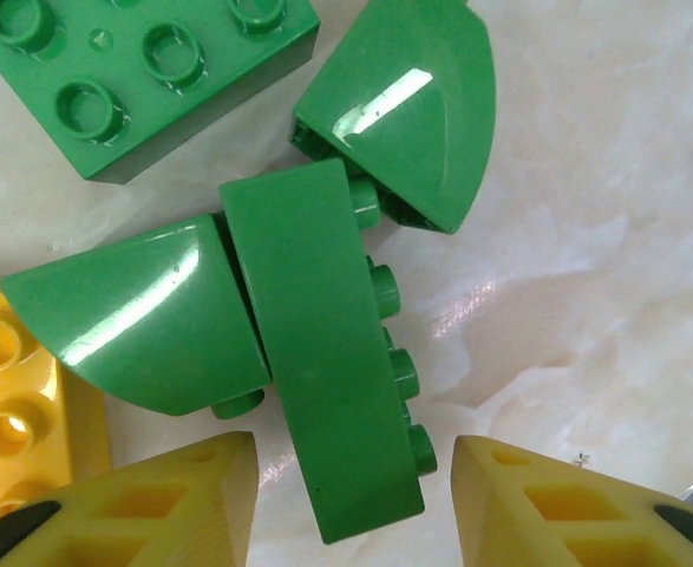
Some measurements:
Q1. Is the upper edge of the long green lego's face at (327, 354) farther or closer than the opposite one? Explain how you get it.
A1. Normal (right, down, forward): (0.14, 0.17, -0.98)
Result: closer

